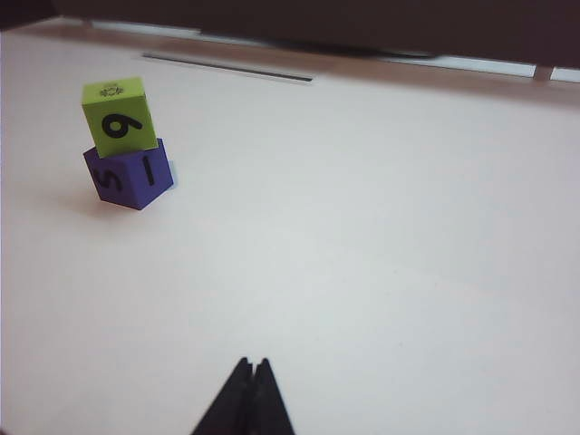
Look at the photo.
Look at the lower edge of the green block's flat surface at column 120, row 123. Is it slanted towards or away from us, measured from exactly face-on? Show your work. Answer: Normal (right, down, forward): x=0.37, y=0.57, z=-0.73
Result: away
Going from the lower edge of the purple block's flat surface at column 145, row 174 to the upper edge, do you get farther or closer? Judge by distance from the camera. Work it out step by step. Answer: Normal (right, down, forward): x=0.89, y=0.23, z=-0.40
Result: closer
